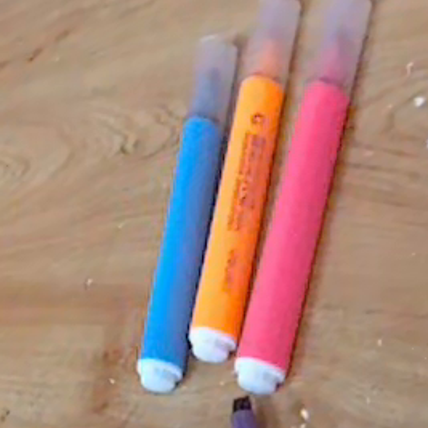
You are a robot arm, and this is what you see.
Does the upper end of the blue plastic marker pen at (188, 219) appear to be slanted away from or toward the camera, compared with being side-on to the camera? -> Away from the camera
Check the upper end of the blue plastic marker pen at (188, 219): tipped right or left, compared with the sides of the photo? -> Right
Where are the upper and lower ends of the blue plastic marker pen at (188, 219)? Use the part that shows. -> (224, 37) and (154, 391)
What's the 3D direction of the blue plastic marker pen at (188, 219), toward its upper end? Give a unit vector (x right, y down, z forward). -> [0.16, -0.83, 0.54]
